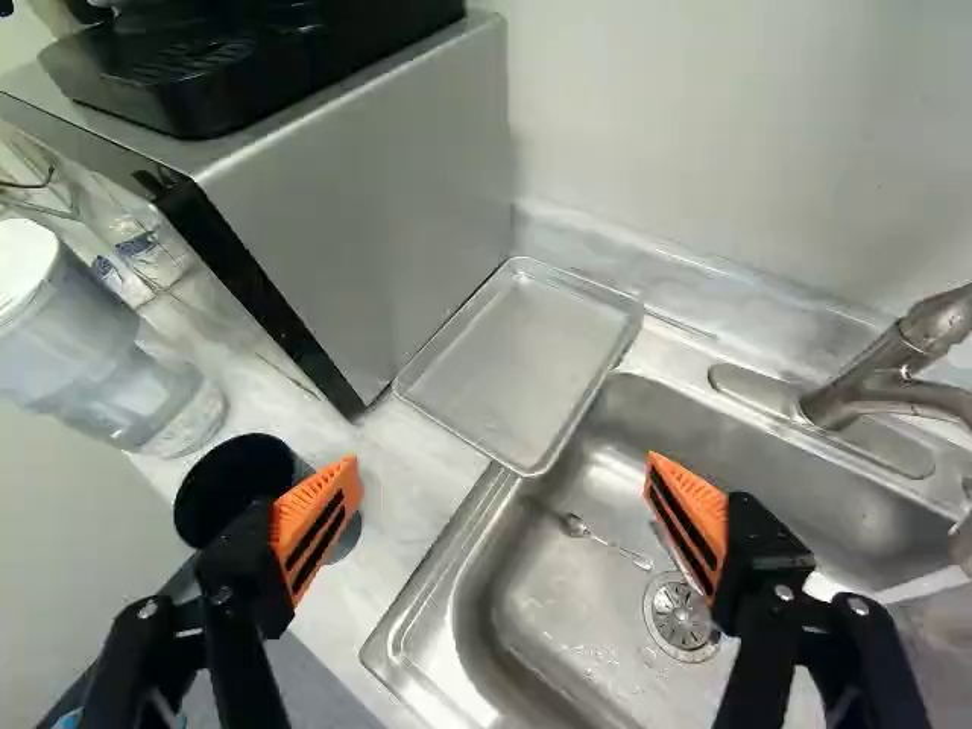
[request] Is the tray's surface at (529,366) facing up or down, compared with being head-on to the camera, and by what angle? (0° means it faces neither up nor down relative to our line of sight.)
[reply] Up by 35 degrees
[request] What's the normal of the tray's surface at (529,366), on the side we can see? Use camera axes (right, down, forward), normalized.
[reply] x=-0.08, y=-0.58, z=-0.81
